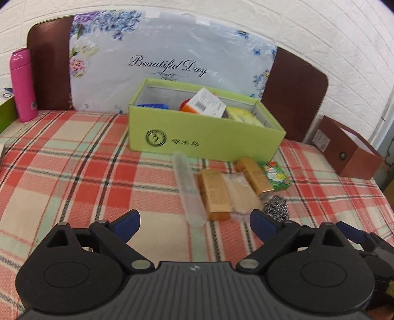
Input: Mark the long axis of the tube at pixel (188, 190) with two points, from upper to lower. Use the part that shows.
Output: (178, 153) and (199, 227)
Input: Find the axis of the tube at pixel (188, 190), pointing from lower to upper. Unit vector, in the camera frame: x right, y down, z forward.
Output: x=-0.25, y=-0.68, z=0.69
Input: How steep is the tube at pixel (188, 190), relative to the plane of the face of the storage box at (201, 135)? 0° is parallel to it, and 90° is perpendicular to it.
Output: 79 degrees
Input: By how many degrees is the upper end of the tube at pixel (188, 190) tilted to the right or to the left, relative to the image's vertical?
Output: 16 degrees to the left
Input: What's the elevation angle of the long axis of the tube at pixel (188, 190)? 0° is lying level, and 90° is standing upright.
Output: 0 degrees
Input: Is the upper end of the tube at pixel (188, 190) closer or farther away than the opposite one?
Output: Farther away
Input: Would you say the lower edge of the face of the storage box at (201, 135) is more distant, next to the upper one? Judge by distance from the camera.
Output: Yes
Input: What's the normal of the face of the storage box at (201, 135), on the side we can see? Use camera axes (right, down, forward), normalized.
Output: x=0.07, y=0.67, z=-0.74
